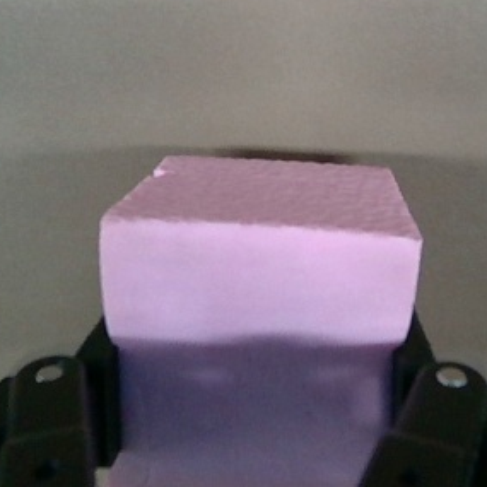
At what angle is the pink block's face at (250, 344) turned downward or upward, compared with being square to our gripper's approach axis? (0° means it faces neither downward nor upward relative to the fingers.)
5 deg downward
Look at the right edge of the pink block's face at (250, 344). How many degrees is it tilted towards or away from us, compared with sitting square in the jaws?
1 deg away from us
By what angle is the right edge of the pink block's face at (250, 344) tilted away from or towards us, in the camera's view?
4 deg towards us
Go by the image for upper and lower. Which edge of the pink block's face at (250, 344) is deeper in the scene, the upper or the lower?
the lower edge
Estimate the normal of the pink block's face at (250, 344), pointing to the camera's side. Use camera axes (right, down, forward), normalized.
x=-0.07, y=0.39, z=-0.92
